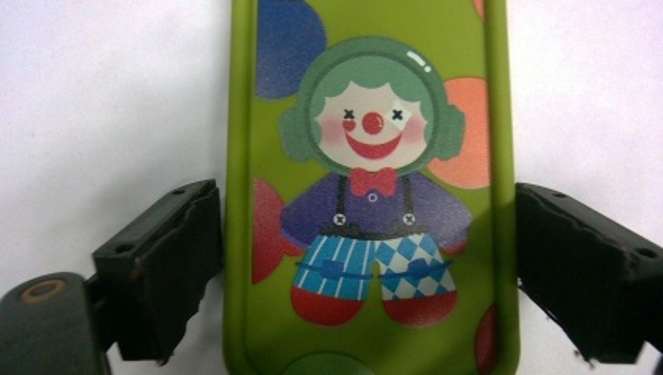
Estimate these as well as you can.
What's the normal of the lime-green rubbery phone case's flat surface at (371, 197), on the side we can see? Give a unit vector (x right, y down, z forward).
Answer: [-0.01, -0.08, -1.00]
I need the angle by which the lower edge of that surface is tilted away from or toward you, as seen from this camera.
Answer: Toward me by 3 deg.
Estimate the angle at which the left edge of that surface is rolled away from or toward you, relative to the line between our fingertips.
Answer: Away from me by 1 deg.
